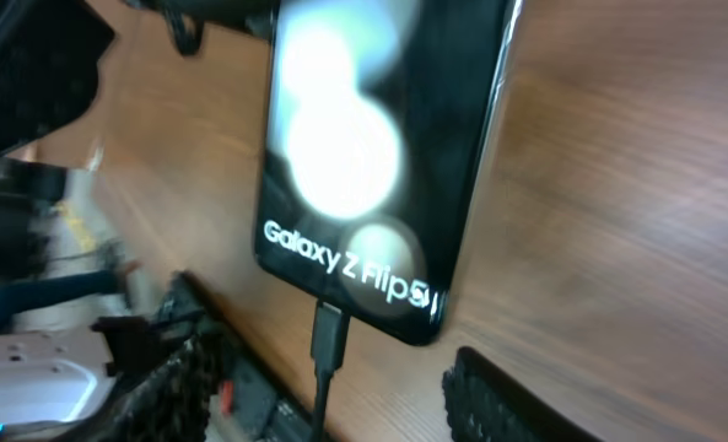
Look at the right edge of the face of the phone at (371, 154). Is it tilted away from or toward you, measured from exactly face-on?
toward me
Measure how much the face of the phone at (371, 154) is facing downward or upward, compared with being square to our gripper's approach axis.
upward by 17°
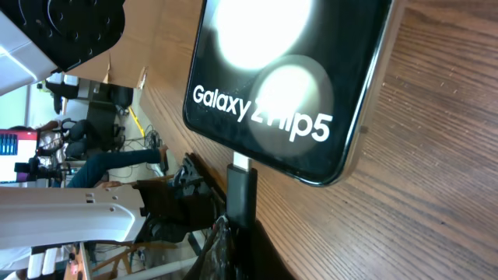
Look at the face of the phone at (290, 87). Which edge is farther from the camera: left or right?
the left edge
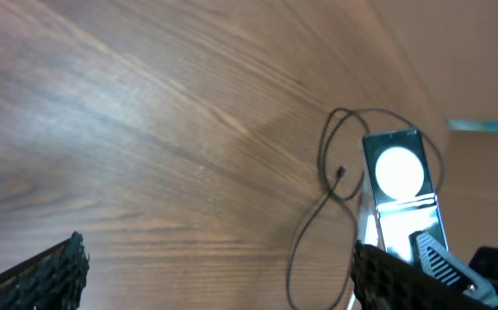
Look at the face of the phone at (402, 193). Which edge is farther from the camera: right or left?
the right edge
